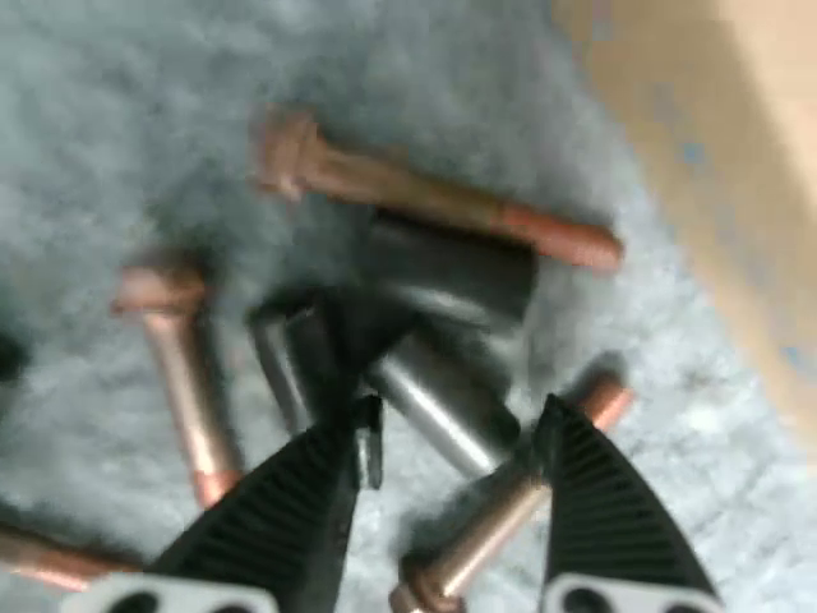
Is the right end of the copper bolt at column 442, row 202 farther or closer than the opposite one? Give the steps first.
Ends: right column 622, row 256; left column 260, row 147
Axis, left to right (right, down, forward): x=0.96, y=0.25, z=0.16
Result: Farther
